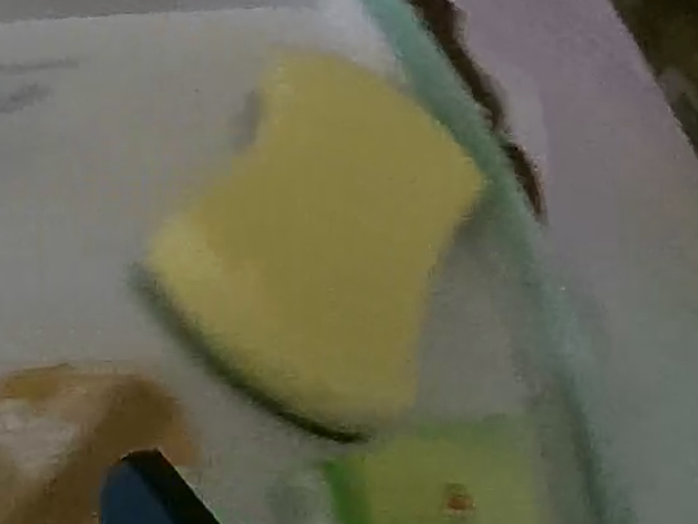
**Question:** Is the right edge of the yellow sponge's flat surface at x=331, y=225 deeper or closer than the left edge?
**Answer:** Deeper

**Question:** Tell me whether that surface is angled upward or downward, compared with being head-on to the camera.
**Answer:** Upward

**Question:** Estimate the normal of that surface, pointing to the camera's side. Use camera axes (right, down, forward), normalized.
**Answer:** x=0.44, y=-0.50, z=-0.75

